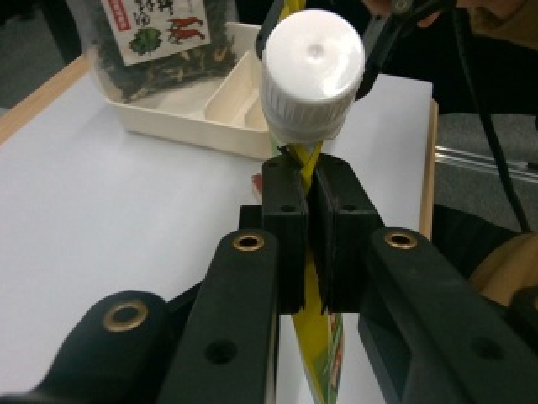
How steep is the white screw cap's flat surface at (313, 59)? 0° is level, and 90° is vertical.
33°
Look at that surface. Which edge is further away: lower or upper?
The upper edge
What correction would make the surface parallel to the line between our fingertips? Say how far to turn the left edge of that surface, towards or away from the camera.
Turn it 2° away from the camera
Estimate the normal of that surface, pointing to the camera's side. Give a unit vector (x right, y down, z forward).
(0.00, -0.13, -0.99)
